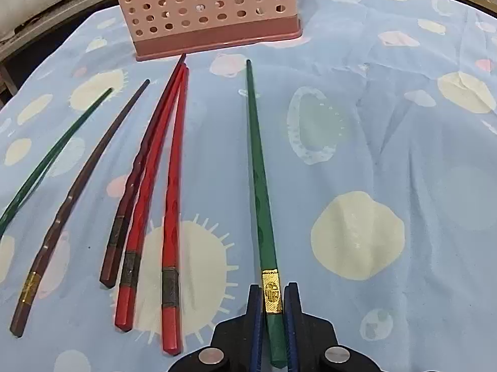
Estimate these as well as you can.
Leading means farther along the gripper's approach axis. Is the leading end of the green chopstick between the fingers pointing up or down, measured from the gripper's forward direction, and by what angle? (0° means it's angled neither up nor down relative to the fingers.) 38 degrees up
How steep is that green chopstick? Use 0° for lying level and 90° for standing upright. 2 degrees
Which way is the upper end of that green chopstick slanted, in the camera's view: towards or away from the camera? away from the camera
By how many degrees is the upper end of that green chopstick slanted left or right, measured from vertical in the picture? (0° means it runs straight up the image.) 6 degrees left
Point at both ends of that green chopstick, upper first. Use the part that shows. [248, 59] and [280, 367]
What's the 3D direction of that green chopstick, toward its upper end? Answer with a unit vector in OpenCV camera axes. (-0.05, -0.73, 0.68)
